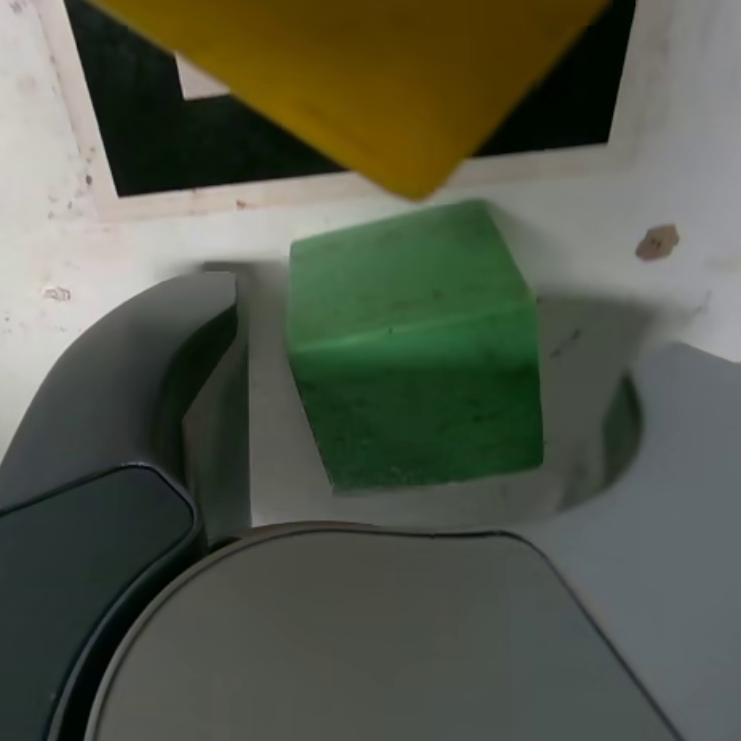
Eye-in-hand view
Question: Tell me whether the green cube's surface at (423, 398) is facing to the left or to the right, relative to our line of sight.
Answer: to the right

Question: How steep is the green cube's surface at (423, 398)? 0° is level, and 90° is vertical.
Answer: 3 deg

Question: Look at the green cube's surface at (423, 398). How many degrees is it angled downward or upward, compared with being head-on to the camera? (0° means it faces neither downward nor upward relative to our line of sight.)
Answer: 40 deg downward

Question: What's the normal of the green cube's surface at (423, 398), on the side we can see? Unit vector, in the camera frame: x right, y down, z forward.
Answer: (0.10, 0.59, -0.80)

